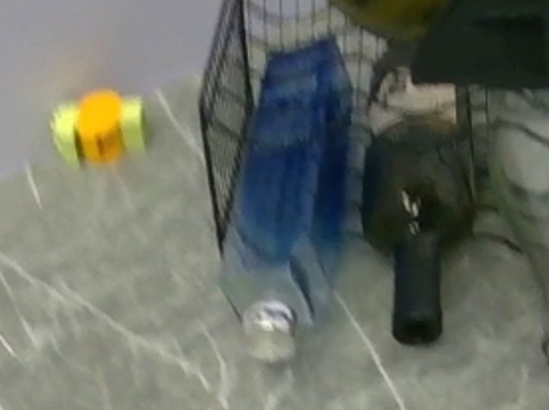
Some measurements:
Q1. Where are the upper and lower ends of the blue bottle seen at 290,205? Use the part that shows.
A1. 317,37 and 265,361

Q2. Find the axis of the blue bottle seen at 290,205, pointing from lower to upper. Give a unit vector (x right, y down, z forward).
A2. x=0.11, y=-0.71, z=0.70

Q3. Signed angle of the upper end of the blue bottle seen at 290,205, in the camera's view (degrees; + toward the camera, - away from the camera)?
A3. -46

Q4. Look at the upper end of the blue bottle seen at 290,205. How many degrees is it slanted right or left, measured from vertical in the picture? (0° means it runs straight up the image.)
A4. 9° right

